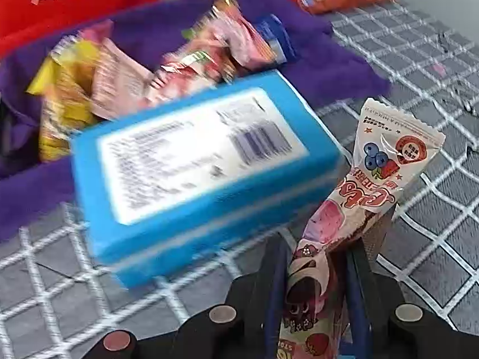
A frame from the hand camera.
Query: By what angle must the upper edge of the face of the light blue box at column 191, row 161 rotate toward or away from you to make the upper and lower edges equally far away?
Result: turn it toward me by 36°
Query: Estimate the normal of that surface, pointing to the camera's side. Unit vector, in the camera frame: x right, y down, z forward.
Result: x=0.01, y=-0.55, z=-0.84
